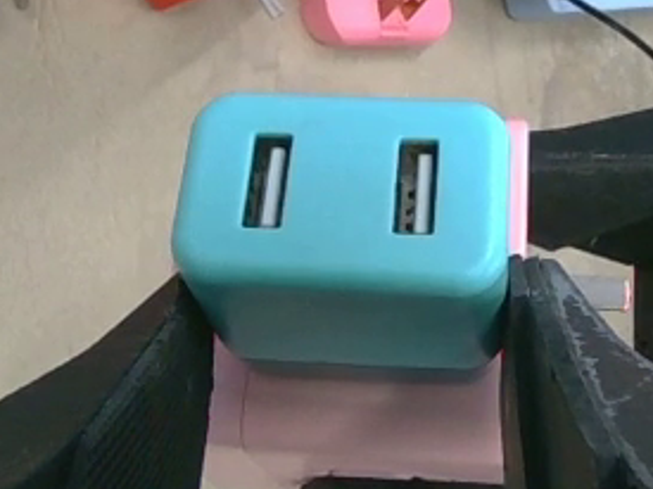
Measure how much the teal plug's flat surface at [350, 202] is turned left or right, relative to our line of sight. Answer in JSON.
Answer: {"direction": "left", "degrees": 4}
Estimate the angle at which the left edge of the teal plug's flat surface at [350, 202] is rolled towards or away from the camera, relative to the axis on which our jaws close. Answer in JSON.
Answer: {"direction": "away", "degrees": 1}
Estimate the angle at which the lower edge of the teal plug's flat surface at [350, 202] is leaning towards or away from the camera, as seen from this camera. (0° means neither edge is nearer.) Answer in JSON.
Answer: {"direction": "towards", "degrees": 19}
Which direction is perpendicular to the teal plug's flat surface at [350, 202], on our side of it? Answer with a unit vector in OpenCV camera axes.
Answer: (-0.09, -0.28, -0.96)
